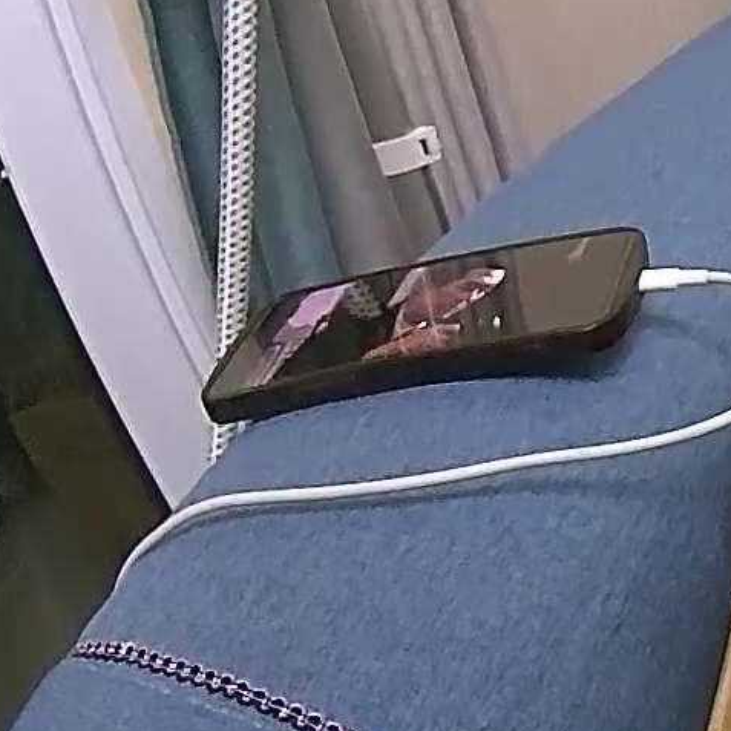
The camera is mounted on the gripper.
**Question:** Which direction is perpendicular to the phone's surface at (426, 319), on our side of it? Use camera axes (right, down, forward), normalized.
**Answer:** (-0.36, -0.82, -0.45)

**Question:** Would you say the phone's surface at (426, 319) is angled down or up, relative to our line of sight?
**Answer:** up

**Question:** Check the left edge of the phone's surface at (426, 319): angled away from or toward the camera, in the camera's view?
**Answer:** away

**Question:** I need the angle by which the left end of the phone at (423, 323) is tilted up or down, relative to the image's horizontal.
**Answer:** 12 degrees down

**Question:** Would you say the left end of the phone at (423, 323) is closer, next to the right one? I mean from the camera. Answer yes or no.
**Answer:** no

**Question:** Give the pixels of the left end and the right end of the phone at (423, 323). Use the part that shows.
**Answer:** (200, 378) and (651, 282)

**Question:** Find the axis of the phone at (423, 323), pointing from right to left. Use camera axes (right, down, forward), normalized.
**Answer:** (-0.89, 0.16, 0.42)

